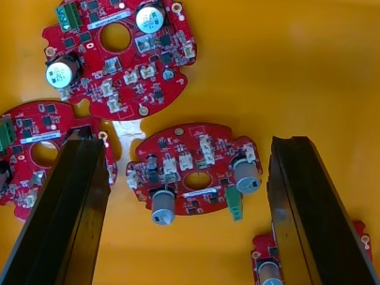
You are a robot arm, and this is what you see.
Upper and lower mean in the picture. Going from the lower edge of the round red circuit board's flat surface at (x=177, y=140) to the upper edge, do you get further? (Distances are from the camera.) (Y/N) N
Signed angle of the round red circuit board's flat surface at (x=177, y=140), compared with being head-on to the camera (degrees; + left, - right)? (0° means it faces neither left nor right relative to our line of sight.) -3
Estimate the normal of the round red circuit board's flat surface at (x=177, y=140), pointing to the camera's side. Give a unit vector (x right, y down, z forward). x=0.07, y=0.74, z=-0.66
